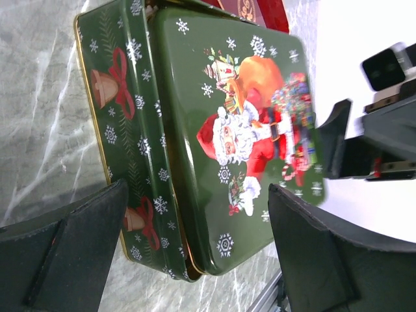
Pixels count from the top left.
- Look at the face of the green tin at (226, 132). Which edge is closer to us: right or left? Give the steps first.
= Normal (right, down, forward): [0.69, -0.06, -0.72]
Result: Left.
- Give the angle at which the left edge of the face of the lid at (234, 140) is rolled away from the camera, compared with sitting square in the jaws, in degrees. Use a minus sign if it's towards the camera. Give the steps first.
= Normal (right, down, forward): [0.69, -0.06, -0.72]
Line between the fingertips: [1.00, 0.01, 0.00]
Result: -44
